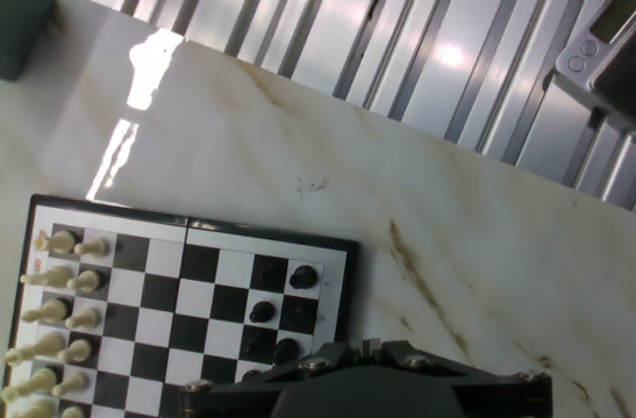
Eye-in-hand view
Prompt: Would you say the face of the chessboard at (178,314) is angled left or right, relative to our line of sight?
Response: Left

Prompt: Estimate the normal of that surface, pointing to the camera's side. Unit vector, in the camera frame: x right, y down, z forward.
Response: (-0.19, 0.00, -0.98)

